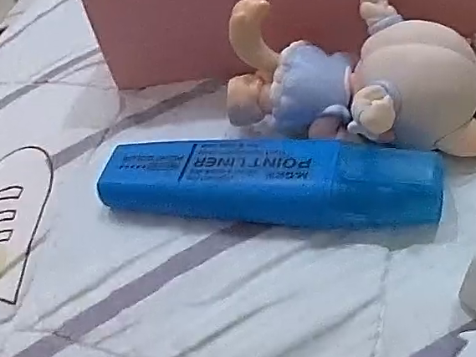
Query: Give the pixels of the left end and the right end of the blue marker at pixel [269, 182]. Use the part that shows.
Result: [98, 175] and [442, 196]
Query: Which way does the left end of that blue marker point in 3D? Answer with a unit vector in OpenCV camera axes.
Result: [-0.93, -0.06, 0.35]
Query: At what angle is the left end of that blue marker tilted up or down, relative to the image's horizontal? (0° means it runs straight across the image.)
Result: up by 3 deg
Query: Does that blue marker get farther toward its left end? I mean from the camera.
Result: yes
